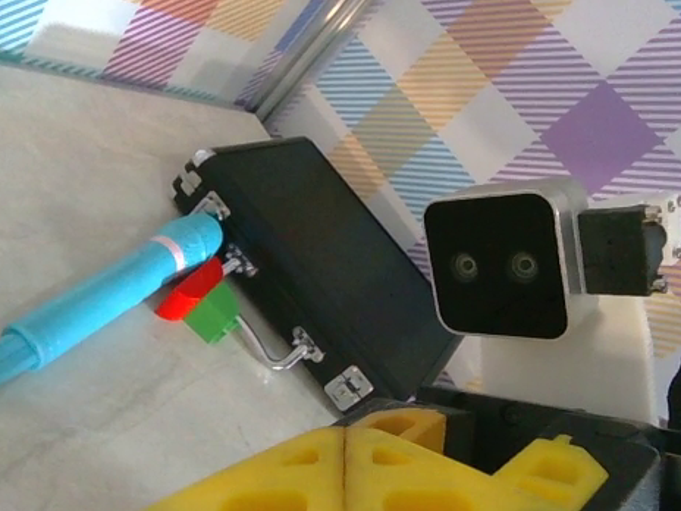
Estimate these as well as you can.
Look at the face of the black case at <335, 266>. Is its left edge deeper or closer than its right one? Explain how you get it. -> Normal (right, down, forward): [0.64, -0.60, -0.48]
Result: closer
